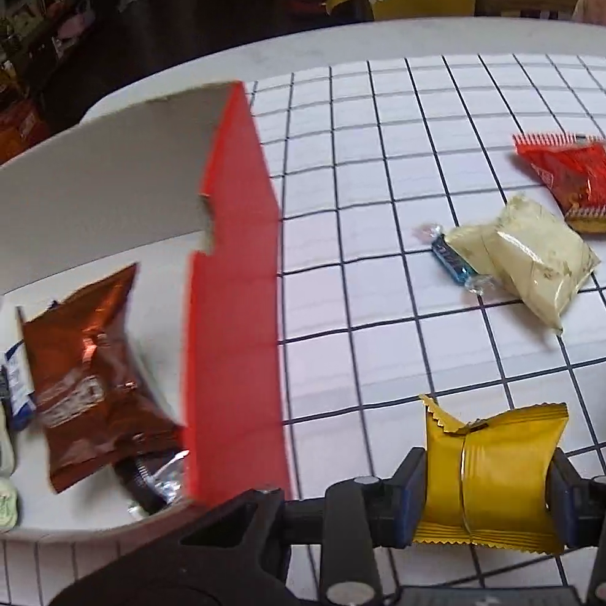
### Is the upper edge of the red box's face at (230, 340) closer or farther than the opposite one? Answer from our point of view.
Farther.

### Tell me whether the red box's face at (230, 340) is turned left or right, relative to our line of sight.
Right.

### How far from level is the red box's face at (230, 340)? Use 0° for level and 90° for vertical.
90°.

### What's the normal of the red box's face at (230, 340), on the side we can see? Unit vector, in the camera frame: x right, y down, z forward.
x=0.97, y=-0.16, z=-0.16

